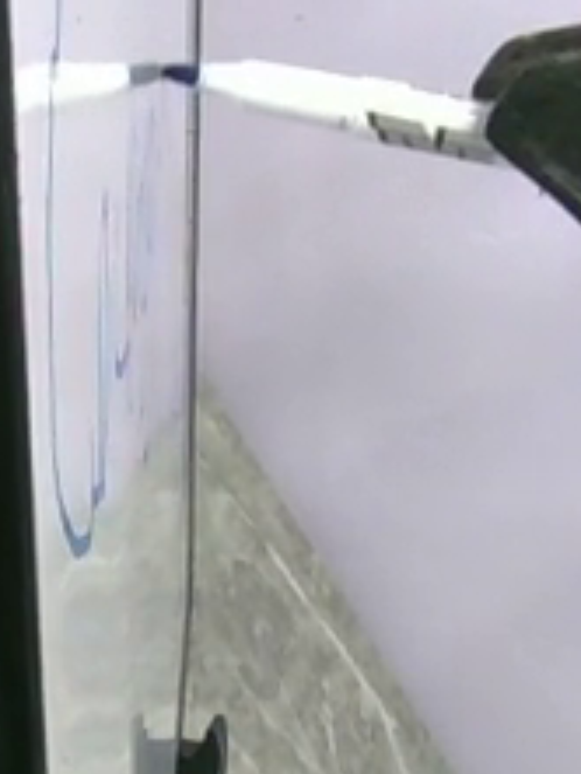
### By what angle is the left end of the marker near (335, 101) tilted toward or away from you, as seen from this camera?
Toward by 8 degrees

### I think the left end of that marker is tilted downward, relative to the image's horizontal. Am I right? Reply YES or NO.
NO

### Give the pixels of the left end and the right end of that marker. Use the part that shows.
(167, 66) and (505, 137)

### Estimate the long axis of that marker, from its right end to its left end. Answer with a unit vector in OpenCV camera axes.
[-0.97, -0.20, -0.14]

